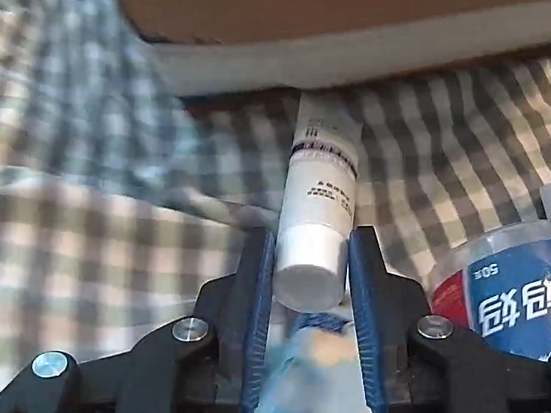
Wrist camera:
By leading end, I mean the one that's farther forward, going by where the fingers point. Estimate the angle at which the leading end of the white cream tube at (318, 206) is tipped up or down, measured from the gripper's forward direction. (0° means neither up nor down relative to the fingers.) 17° up.
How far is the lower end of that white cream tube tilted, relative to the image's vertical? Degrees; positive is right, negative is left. -7
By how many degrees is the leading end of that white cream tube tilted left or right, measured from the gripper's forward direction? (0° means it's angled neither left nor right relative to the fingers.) 6° right.
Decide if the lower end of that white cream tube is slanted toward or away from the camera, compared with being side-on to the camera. Toward.
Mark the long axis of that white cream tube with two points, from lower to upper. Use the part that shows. (304, 312) and (330, 99)
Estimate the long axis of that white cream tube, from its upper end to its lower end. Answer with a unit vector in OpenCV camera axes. x=-0.15, y=0.67, z=-0.73
